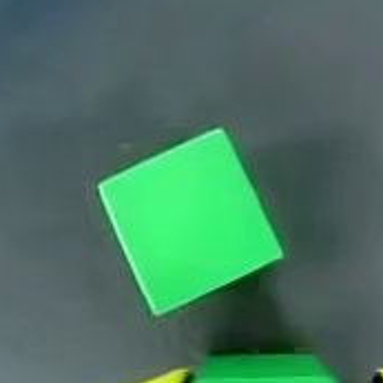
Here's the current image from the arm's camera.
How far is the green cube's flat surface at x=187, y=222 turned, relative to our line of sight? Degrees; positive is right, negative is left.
-5
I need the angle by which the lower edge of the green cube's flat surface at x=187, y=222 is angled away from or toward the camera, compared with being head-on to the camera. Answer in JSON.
{"direction": "toward", "degrees": 3}
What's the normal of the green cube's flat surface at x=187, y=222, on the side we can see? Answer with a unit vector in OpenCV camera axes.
(-0.08, -0.11, -0.99)
